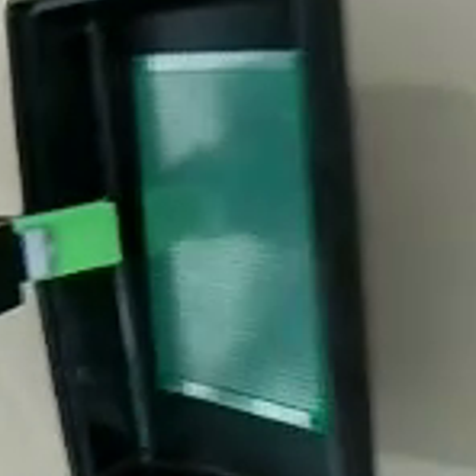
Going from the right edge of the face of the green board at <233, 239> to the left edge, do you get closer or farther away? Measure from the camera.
farther away
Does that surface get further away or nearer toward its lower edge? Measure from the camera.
further away
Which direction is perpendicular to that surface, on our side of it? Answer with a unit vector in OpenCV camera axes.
[-0.71, 0.19, -0.68]
